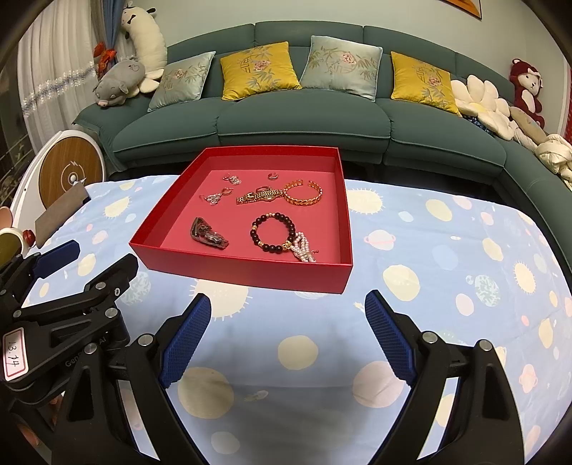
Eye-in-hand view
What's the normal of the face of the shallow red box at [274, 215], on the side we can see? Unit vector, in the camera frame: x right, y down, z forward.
[-0.04, -0.69, -0.72]
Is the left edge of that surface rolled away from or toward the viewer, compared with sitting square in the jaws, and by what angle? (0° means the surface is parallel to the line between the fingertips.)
Away by 2°
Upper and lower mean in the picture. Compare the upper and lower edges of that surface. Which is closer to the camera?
Lower
